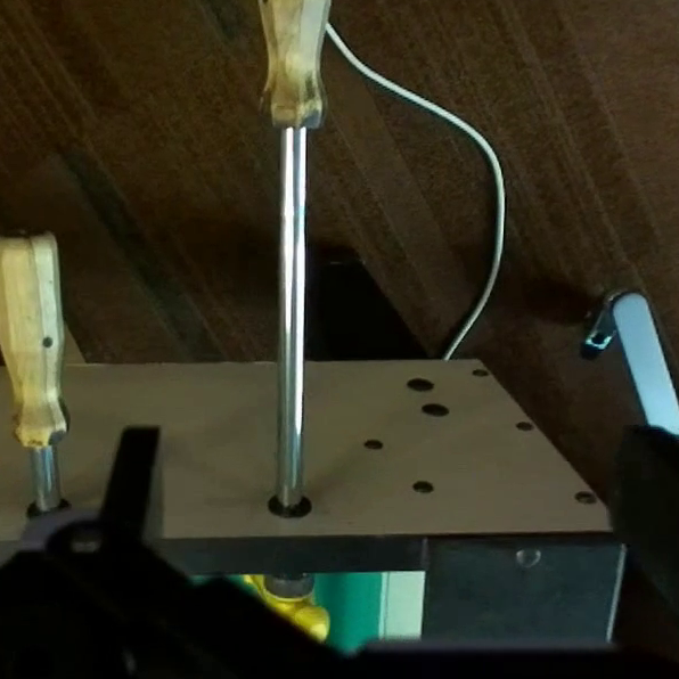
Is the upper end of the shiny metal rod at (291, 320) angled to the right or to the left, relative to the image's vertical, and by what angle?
Right by 1 degree.

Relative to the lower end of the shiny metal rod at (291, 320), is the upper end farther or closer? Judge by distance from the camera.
Closer.

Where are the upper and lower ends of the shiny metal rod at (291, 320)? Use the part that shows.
(293, 128) and (289, 508)

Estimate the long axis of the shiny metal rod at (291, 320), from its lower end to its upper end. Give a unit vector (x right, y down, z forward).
[0.03, -0.93, -0.35]

